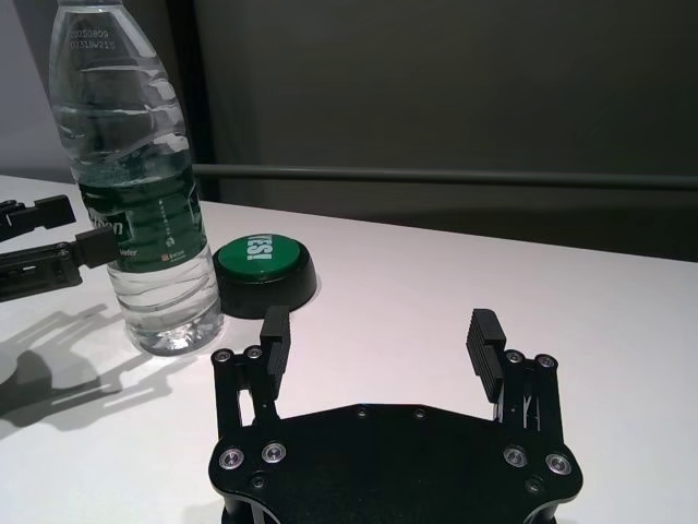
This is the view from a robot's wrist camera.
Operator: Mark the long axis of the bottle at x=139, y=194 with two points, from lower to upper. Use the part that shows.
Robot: x=188, y=352 and x=78, y=0
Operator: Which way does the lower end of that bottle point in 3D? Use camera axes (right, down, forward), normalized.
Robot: x=0.05, y=0.87, z=0.49
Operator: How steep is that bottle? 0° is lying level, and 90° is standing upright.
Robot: 87°
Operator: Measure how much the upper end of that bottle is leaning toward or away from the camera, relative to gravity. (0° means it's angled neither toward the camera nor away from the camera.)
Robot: away by 2°
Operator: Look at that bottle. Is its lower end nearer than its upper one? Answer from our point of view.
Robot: no
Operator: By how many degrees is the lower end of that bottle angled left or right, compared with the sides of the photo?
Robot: right by 17°
